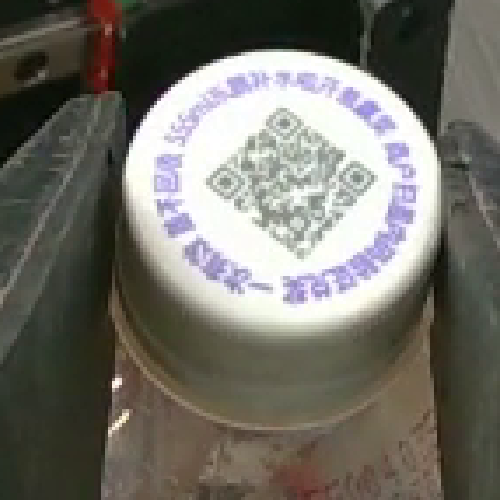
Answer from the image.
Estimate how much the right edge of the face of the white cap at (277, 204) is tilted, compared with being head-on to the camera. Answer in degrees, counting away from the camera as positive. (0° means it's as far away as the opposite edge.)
3
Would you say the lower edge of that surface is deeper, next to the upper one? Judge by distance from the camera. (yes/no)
no
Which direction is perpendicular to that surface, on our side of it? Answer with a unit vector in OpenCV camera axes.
x=0.03, y=-0.47, z=-0.88
